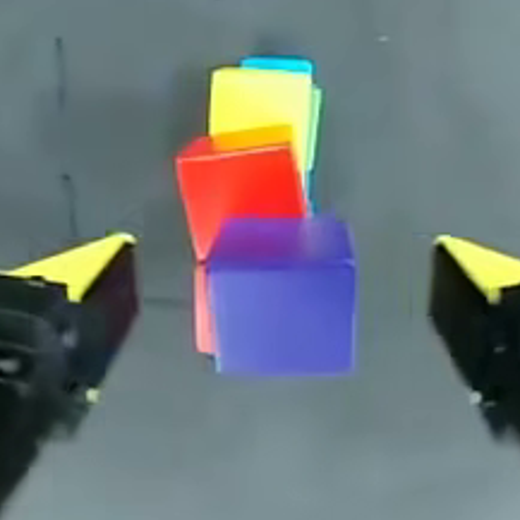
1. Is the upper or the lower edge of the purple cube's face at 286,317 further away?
the lower edge
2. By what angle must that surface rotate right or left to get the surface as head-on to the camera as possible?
turn it 2° right
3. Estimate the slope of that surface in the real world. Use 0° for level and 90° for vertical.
4°
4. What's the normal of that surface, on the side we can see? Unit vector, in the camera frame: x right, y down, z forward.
[-0.07, 0.47, -0.88]
